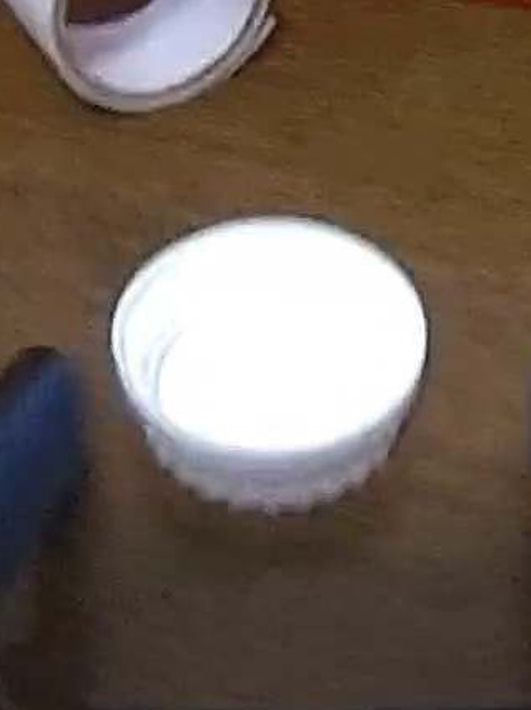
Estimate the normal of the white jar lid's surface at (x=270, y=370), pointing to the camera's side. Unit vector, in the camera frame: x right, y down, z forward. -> [-0.03, -0.30, -0.95]
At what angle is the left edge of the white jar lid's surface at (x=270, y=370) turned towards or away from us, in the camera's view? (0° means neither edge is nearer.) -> 1° away from us
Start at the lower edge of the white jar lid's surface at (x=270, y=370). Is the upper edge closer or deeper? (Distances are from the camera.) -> deeper
